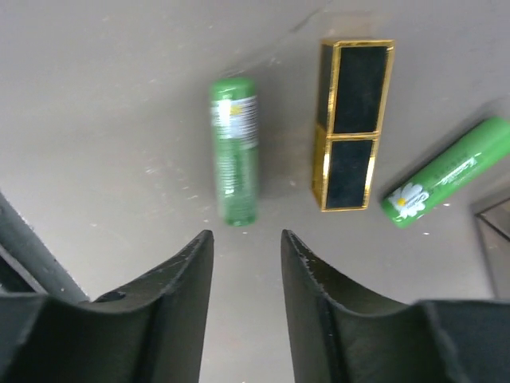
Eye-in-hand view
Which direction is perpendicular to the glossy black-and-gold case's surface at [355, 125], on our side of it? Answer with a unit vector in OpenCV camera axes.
x=0.04, y=0.47, z=-0.88

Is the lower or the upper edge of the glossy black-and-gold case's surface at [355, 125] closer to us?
Upper

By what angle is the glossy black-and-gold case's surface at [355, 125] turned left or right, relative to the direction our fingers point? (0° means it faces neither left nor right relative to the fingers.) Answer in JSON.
{"direction": "right", "degrees": 2}

